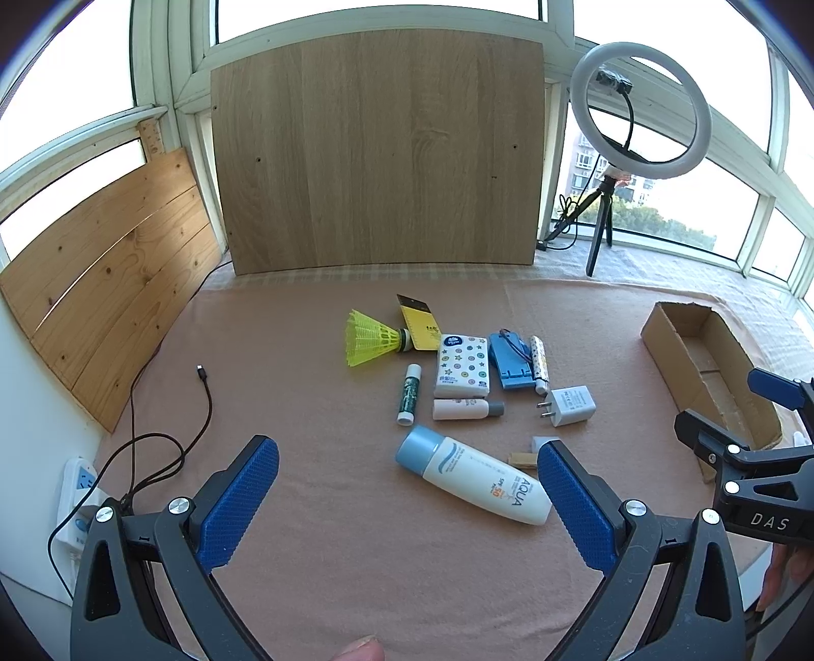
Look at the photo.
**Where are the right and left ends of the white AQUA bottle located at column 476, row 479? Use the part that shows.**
column 549, row 514 and column 404, row 439

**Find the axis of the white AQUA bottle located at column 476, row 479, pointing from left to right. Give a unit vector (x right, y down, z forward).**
[0.84, 0.40, -0.36]

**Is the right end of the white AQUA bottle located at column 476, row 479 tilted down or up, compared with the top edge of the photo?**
Down

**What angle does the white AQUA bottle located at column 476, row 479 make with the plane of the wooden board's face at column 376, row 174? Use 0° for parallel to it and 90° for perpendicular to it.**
31 degrees

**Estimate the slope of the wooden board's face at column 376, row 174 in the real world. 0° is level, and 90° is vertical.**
79 degrees

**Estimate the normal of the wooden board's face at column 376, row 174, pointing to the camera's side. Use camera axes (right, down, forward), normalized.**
[-0.01, 0.53, -0.85]

